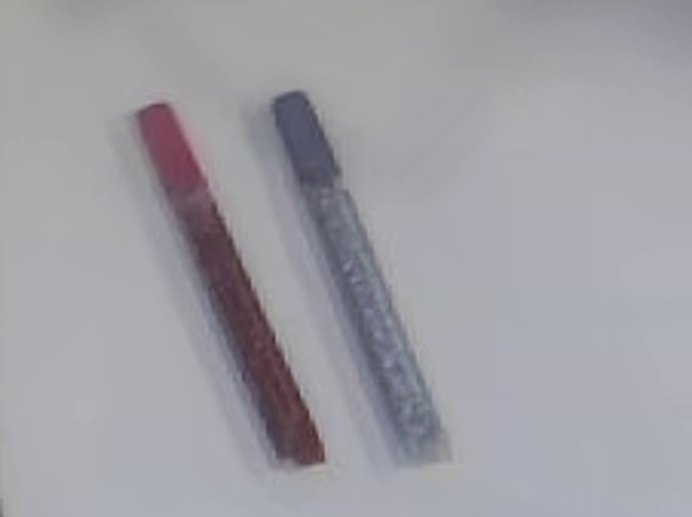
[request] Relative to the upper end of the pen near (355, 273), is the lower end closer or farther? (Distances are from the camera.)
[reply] closer
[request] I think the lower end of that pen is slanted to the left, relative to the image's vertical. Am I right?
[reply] no
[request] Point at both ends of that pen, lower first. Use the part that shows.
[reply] (426, 462) and (288, 93)
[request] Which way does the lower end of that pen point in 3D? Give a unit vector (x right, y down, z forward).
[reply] [0.31, 0.92, -0.24]
